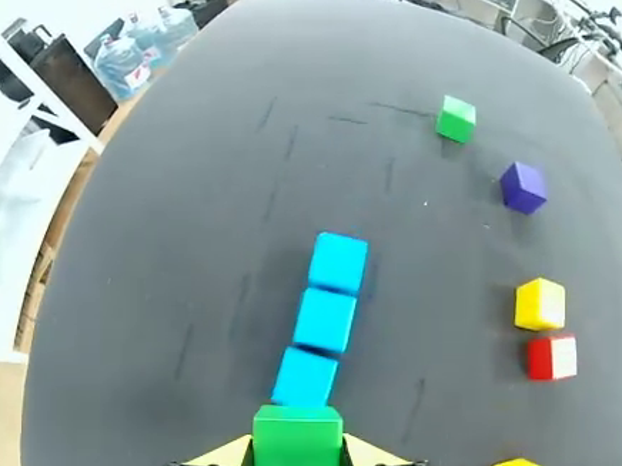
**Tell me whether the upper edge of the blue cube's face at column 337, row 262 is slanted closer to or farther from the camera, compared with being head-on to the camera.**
Farther.

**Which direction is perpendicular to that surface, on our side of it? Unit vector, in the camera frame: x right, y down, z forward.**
[-0.04, -0.43, -0.90]

